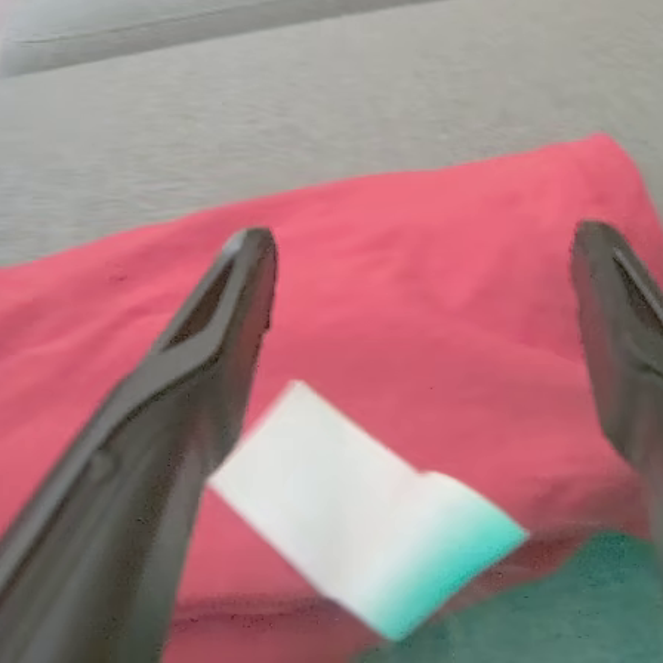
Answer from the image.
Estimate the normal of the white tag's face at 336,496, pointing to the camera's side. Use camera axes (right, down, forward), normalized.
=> x=-0.24, y=-0.51, z=-0.82
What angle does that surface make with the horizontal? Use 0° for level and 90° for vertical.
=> 12°
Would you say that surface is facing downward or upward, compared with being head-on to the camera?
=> Up
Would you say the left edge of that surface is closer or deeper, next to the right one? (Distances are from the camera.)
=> Deeper
